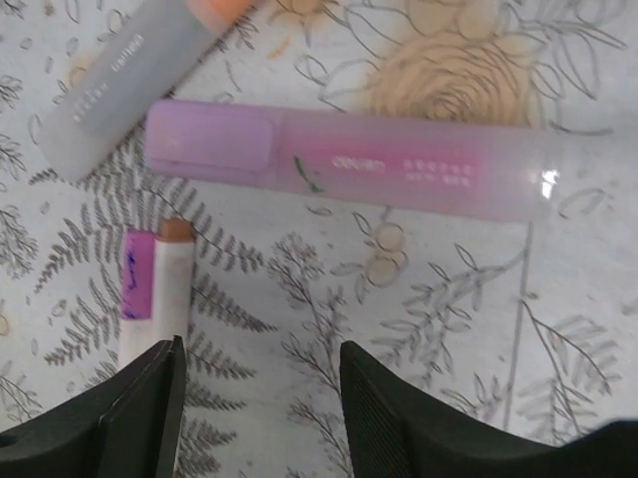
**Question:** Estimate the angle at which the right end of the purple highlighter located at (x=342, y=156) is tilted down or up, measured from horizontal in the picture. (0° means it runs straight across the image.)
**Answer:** Down by 8°.

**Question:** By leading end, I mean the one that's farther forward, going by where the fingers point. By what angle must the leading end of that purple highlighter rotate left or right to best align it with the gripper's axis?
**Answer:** Turn it right by 72°.

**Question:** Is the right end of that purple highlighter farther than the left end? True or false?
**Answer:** False.

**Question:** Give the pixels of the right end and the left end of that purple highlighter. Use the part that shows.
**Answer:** (x=555, y=185) and (x=146, y=131)

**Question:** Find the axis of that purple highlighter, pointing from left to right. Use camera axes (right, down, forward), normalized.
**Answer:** [0.97, 0.17, -0.17]

